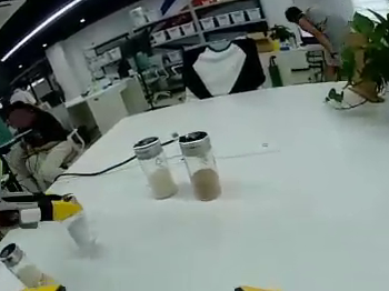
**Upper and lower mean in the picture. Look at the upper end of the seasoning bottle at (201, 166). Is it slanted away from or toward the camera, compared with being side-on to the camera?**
Toward

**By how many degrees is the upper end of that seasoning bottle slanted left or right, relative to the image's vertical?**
18° left

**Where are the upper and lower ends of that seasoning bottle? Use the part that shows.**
(190, 133) and (211, 199)

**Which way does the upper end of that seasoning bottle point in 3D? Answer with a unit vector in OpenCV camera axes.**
(-0.29, -0.88, -0.36)

